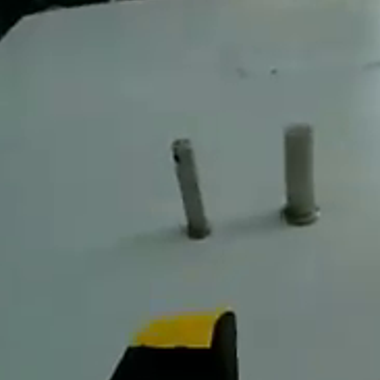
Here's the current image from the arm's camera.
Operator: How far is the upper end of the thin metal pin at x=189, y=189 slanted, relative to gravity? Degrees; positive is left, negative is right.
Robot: 1
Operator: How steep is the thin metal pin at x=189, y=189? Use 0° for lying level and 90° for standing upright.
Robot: 89°
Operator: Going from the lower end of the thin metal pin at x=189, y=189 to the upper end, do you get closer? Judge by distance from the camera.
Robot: yes
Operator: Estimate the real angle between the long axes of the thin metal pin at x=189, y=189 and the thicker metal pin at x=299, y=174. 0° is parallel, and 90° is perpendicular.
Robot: 1°
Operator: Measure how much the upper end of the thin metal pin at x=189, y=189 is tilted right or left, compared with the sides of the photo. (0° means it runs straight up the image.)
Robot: 11° left
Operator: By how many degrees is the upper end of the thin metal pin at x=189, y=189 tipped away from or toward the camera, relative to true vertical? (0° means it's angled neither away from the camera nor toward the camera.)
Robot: 1° away from the camera
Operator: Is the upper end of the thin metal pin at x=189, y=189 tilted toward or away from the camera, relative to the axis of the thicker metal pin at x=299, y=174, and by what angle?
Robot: 0°
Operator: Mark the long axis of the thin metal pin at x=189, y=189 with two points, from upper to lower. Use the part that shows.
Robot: x=180, y=139 and x=200, y=238
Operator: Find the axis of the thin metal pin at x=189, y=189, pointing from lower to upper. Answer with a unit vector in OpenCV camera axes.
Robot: [-0.17, -0.83, -0.54]
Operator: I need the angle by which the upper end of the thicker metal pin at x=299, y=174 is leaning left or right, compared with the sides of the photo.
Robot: 2° left
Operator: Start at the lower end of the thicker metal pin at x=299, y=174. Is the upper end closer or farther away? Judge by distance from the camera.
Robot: closer
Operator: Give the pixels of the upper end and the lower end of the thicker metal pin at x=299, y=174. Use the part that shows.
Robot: x=298, y=123 and x=301, y=225
